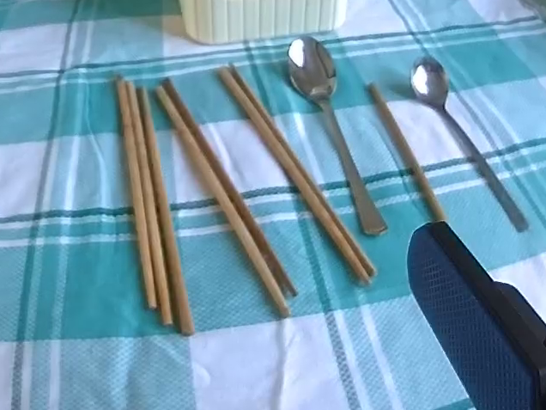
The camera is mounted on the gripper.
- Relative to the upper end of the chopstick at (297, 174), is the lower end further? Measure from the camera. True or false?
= False
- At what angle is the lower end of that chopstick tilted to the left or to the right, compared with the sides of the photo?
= 34 degrees right
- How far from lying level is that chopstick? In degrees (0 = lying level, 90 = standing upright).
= 0 degrees
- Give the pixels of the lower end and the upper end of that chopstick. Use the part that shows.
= (369, 281) and (223, 66)
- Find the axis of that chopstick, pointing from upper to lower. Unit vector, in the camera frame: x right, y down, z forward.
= x=0.43, y=0.71, z=-0.56
